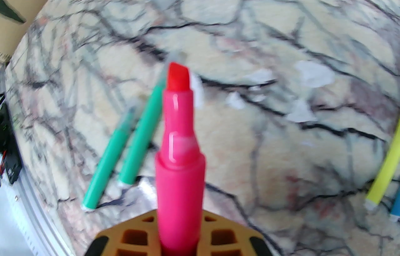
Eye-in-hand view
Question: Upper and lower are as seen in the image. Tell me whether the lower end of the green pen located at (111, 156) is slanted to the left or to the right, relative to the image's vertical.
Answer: to the left

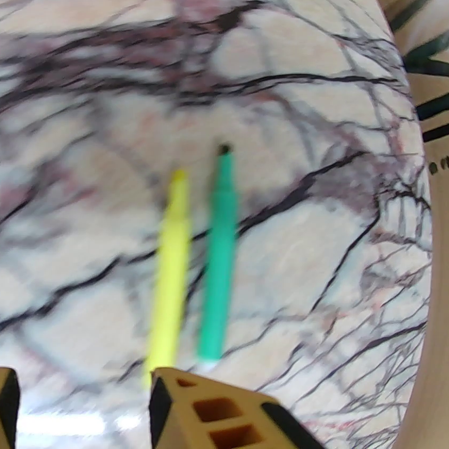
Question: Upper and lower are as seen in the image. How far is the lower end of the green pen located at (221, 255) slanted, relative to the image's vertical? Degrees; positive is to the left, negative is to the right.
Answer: 4

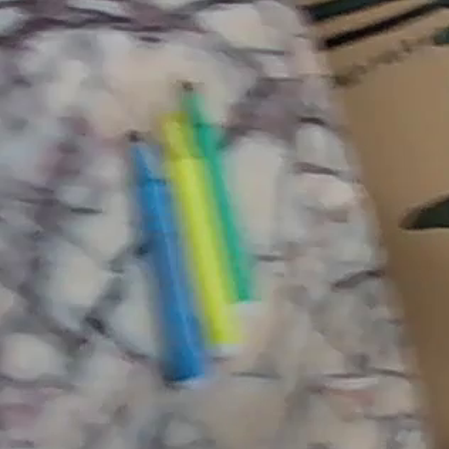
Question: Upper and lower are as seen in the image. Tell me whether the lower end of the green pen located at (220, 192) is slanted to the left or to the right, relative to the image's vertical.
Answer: to the right

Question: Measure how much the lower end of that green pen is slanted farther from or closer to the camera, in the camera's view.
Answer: closer to the camera by 3°

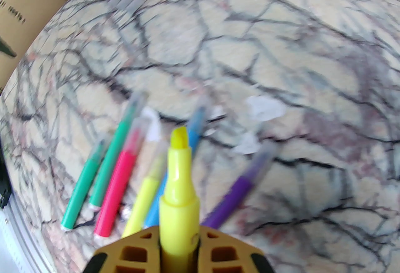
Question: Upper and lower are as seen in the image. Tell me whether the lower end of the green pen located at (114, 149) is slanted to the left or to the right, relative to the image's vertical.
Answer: to the left

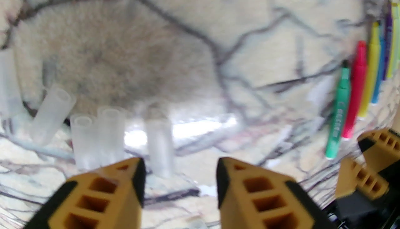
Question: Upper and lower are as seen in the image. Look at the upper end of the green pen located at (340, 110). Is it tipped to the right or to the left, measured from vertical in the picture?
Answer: to the right

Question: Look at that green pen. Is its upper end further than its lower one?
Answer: no

